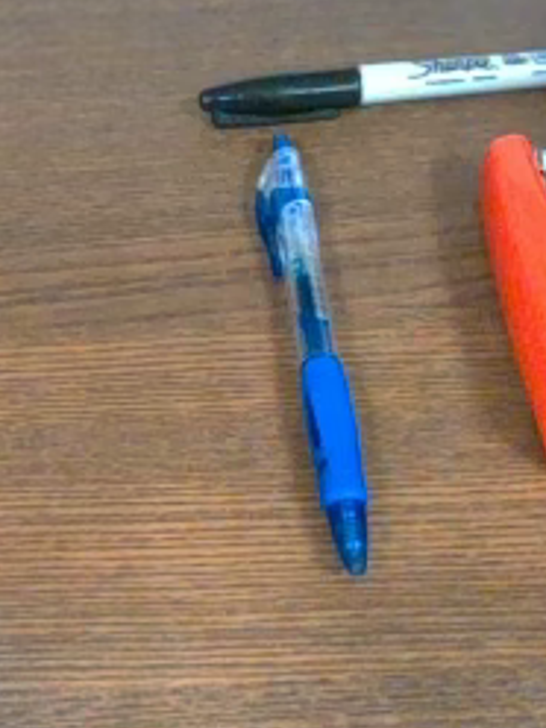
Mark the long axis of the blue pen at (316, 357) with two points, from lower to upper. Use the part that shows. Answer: (361, 573) and (270, 138)
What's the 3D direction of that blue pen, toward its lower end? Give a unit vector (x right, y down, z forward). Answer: [0.13, 0.77, -0.62]
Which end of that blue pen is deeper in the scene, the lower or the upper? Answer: the upper end
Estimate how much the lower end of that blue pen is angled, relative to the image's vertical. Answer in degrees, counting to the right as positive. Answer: 12
